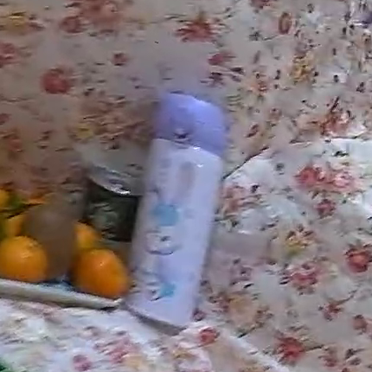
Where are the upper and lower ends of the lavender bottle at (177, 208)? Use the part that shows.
(191, 94) and (156, 323)
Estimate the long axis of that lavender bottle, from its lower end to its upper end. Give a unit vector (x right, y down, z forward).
x=0.21, y=-0.98, z=0.06
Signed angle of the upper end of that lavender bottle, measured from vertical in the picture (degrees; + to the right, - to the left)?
9
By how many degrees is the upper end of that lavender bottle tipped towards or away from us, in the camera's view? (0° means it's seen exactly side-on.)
away by 2°
